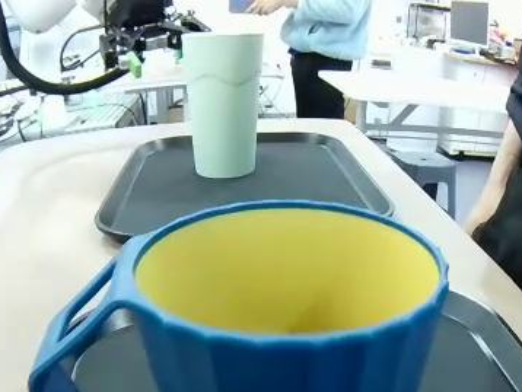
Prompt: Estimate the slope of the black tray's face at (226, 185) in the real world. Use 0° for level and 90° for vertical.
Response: 0°.

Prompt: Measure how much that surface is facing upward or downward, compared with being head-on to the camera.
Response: 72° upward.

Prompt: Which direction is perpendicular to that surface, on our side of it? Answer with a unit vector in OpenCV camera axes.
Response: (-0.02, -0.94, -0.34)

